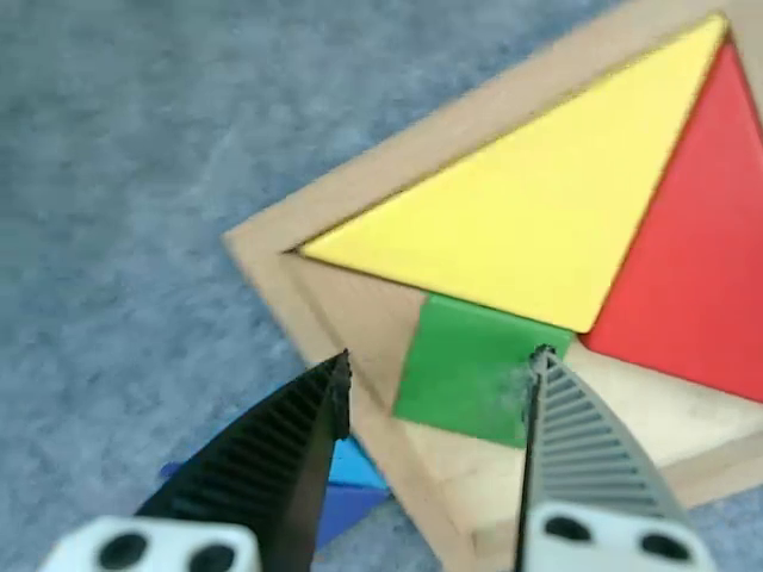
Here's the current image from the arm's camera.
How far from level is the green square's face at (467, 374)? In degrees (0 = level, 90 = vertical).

2 degrees.

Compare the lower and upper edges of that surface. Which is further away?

Lower.

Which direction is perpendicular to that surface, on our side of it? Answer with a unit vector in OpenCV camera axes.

(-0.05, 0.40, -0.91)

